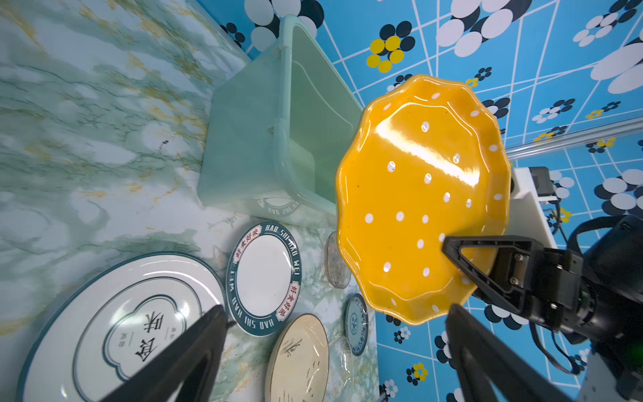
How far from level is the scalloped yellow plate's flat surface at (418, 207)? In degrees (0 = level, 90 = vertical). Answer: 42°
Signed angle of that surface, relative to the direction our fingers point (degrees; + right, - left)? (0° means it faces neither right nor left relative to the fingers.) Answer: 24
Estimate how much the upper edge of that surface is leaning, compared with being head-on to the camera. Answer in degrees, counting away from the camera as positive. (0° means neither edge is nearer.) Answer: -8
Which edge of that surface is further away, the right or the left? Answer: Right
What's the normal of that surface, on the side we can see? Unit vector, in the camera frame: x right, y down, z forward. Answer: (0.33, 0.09, -0.94)
